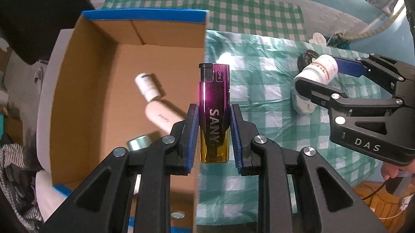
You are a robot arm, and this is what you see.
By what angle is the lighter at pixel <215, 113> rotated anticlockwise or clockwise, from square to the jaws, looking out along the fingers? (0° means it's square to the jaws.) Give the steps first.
Ends: upper <215, 63>; lower <214, 163>
Axis, lower to upper (right, down, forward): x=0.01, y=-0.98, z=-0.22
Fingers: x=0.02, y=-0.54, z=0.84
Result: clockwise by 1 deg
